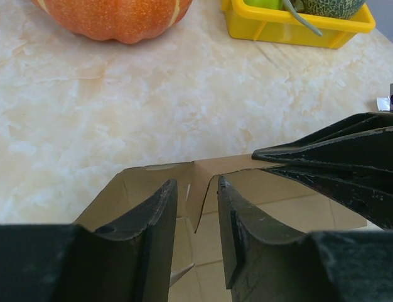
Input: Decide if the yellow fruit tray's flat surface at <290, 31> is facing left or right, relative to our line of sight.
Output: Right
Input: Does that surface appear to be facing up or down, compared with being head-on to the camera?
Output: Down
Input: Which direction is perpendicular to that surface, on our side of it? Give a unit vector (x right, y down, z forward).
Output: [0.09, 0.98, -0.16]
